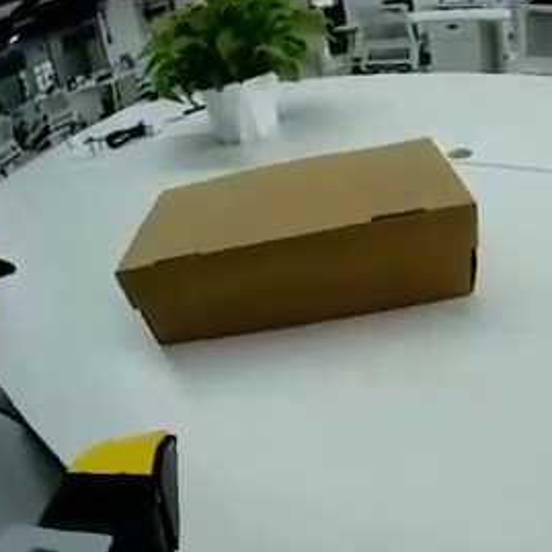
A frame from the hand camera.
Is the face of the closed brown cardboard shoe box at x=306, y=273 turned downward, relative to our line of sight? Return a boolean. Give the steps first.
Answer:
Normal (right, down, forward): (-0.06, 0.63, -0.77)
Result: True
